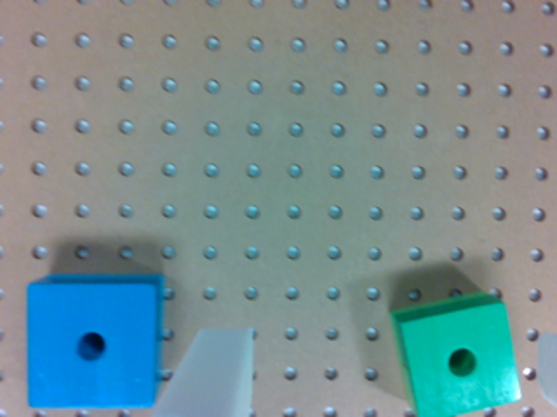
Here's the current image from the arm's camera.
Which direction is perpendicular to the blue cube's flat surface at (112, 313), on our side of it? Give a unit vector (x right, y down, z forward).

x=0.05, y=0.07, z=-1.00

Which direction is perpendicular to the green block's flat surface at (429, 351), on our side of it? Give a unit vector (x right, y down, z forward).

x=0.04, y=0.06, z=-1.00

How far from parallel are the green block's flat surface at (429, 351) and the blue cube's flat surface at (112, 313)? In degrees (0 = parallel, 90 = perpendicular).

1°

